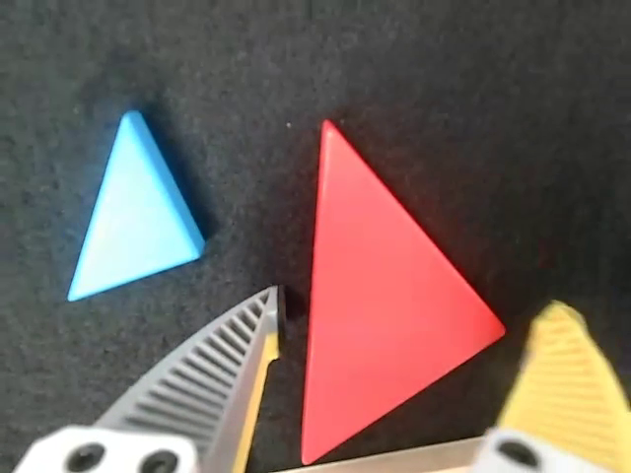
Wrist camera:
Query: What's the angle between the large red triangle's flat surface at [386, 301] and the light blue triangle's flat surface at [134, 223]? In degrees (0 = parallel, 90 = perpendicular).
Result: 12°
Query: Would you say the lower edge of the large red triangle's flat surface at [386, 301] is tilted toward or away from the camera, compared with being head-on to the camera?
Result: away
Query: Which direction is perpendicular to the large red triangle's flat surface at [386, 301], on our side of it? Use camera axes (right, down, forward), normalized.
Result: x=-0.03, y=0.17, z=-0.98
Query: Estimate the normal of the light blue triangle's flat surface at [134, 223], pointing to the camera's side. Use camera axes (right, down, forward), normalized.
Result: x=0.00, y=0.36, z=-0.93
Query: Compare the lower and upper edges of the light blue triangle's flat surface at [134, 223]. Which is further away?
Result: lower
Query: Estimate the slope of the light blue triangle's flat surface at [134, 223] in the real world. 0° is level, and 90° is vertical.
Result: 2°
